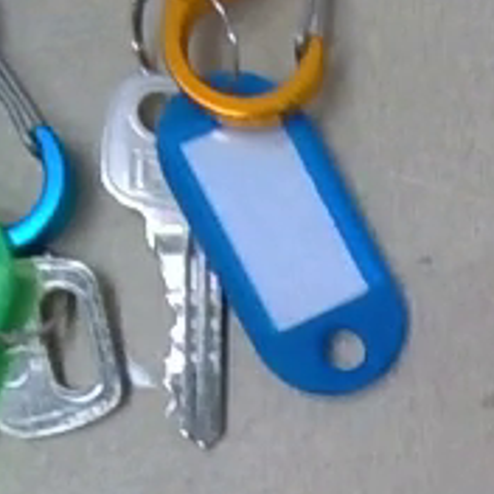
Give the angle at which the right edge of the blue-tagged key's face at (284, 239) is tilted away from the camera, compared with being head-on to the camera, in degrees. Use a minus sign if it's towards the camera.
-11
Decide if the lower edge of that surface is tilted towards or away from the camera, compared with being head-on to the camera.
Towards
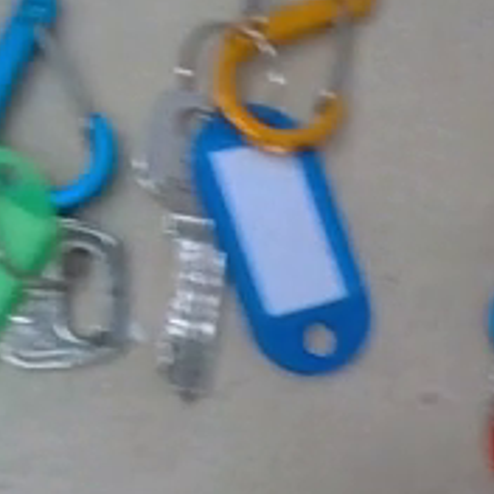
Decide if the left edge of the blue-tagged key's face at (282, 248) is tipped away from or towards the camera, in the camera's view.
Towards
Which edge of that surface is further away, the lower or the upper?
Upper
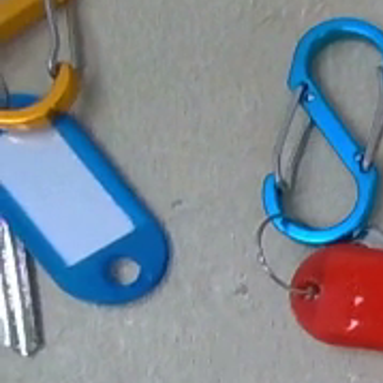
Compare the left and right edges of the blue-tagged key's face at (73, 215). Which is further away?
Left
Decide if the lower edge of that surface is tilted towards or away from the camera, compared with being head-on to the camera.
Towards
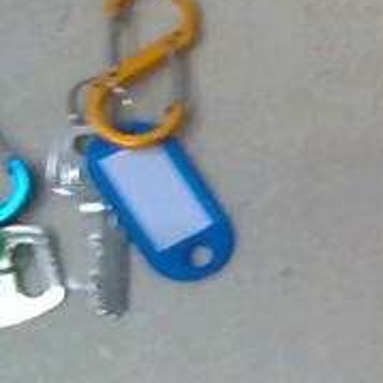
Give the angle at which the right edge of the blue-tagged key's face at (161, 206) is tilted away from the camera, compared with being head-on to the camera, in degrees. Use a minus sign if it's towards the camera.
-10
